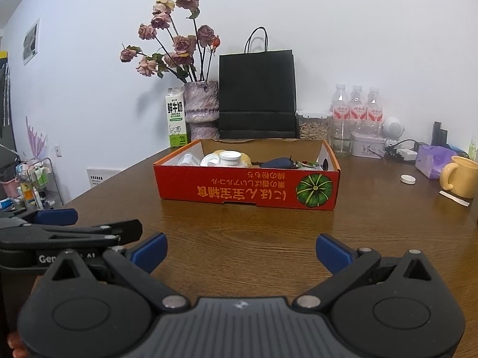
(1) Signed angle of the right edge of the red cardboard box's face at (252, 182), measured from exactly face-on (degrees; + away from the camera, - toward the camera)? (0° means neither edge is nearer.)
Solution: -12
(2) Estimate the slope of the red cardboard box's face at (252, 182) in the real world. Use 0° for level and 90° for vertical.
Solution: 87°
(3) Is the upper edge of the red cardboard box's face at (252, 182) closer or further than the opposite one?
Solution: closer
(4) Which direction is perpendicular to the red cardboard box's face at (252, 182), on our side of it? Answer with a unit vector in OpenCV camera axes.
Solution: (-0.23, 0.42, -0.88)
